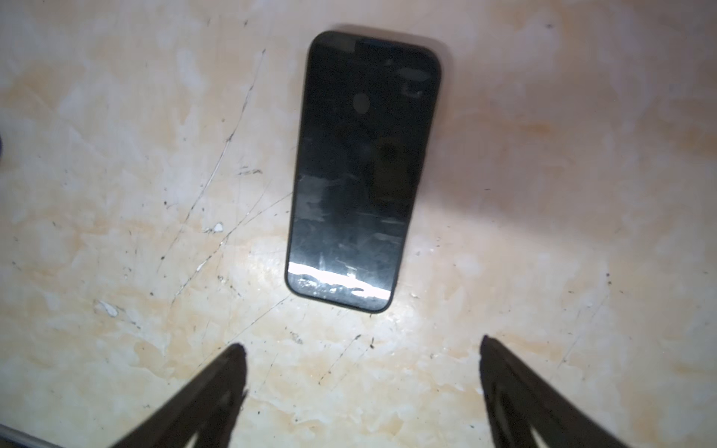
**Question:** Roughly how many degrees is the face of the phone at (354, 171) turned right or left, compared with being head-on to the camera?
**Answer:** left by 7 degrees

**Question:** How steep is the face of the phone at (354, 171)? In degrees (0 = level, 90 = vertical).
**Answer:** 1 degree

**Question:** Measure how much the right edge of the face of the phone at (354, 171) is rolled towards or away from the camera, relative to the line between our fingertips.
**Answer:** towards the camera by 6 degrees

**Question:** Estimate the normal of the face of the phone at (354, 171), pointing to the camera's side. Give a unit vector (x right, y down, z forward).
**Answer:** [-0.11, 0.25, -0.96]

